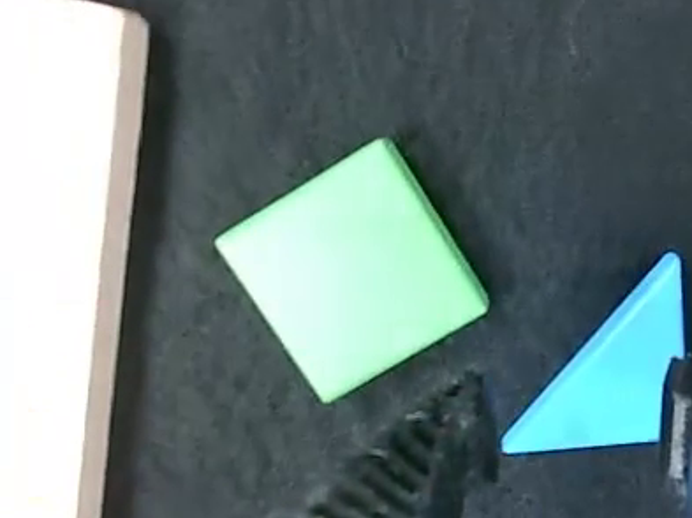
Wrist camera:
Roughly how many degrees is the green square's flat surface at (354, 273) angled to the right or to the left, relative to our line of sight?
To the left by 14°.

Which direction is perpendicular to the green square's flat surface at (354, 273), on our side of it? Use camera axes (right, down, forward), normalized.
(-0.24, 0.16, -0.96)

